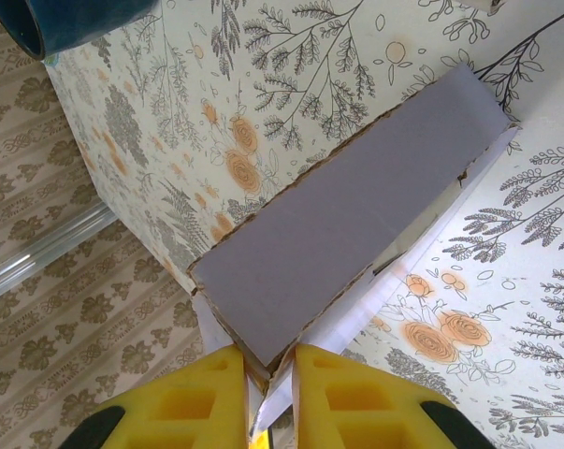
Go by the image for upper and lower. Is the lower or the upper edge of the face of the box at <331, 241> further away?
The upper edge
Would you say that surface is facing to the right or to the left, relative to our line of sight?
To the right
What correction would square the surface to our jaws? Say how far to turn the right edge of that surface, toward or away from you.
Turn it 11 degrees toward me
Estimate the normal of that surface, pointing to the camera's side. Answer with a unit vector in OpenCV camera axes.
[0.23, -0.37, -0.90]
